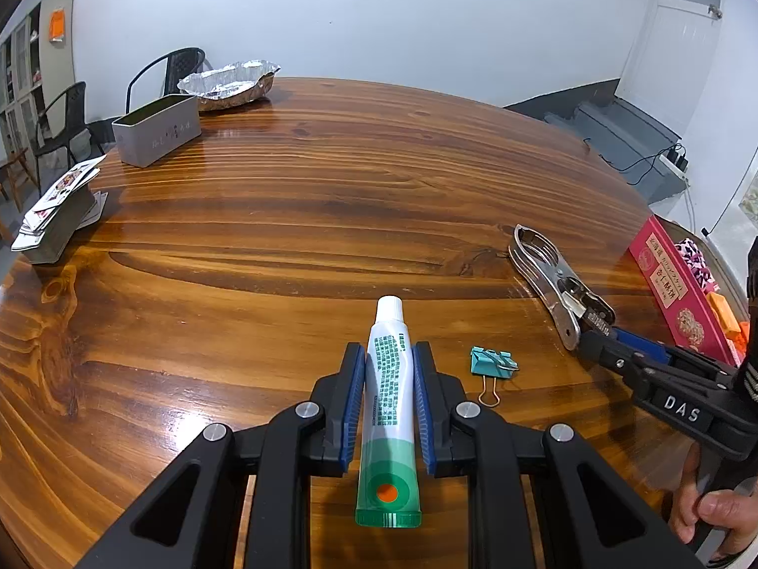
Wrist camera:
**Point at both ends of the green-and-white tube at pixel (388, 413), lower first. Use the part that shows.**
(388, 528) and (388, 296)

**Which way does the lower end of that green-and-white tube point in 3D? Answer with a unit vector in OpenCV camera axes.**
(-0.02, 0.66, -0.75)

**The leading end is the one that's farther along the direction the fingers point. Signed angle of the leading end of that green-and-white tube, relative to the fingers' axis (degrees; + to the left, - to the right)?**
0

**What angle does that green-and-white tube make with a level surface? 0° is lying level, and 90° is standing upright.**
8°

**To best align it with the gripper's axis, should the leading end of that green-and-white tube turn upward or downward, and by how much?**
turn it downward by 23°

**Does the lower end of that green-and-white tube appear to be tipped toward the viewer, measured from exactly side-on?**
yep

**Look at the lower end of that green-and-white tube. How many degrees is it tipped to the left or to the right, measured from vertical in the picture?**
0°

